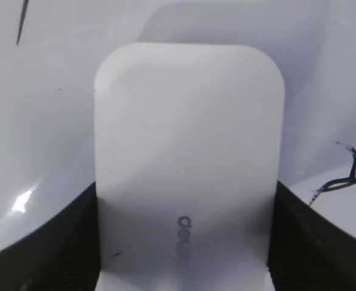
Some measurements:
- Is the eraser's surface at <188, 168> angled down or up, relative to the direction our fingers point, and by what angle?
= up by 13°
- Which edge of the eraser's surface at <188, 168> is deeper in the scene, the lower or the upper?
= lower
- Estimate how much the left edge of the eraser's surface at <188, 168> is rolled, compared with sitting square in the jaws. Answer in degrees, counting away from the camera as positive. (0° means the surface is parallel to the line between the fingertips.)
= 1
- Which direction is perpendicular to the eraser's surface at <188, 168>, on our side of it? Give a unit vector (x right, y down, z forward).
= [-0.02, 0.24, -0.97]
